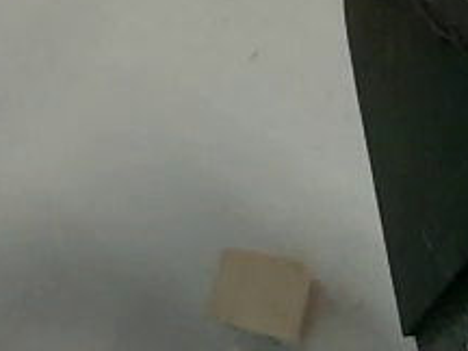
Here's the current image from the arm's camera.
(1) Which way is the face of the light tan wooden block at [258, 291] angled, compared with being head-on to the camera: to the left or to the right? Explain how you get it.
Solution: Normal (right, down, forward): [-0.55, -0.39, -0.74]
Result: To the left
